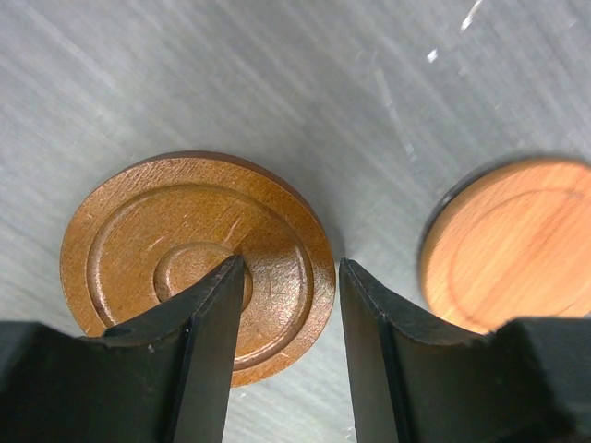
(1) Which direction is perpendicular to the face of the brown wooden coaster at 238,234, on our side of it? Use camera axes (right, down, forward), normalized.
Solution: x=0.06, y=0.36, z=-0.93
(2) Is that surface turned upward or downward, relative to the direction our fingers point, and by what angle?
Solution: Upward by 29°.
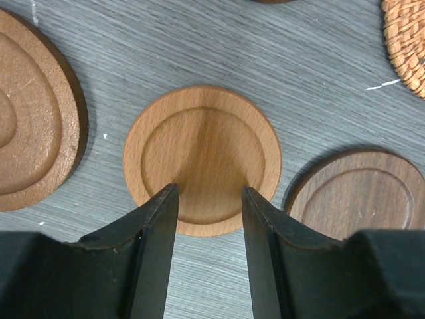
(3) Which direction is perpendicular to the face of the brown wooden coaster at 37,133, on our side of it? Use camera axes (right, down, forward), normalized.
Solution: x=-0.05, y=0.27, z=-0.96
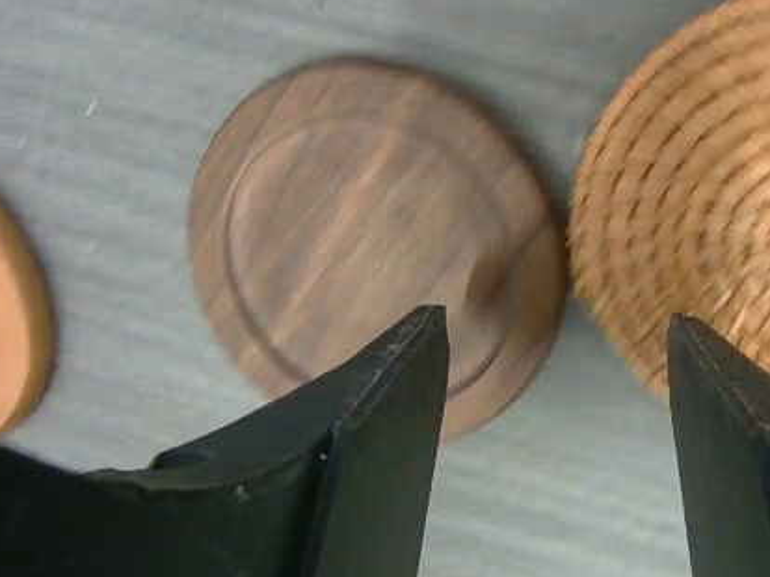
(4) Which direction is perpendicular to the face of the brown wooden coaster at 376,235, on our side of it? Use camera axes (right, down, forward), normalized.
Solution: x=-0.42, y=0.36, z=-0.83
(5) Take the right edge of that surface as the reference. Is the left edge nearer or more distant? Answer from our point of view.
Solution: More distant.
